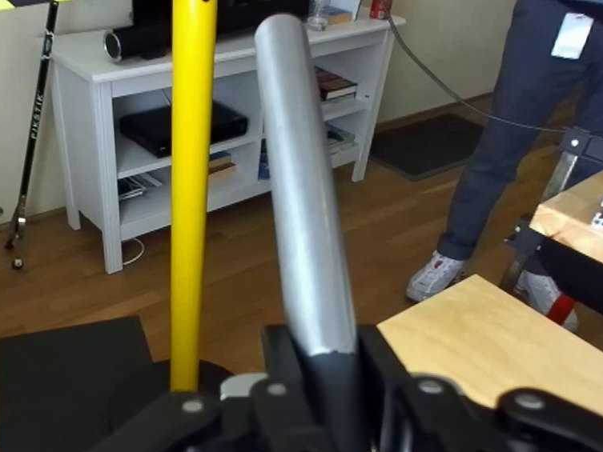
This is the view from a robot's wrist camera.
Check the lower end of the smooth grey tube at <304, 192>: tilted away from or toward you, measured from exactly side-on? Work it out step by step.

Ends: lower <325, 356>; upper <281, 14>
Axis, upper to lower (right, down, forward): [0.12, 0.92, -0.37]
Result: toward

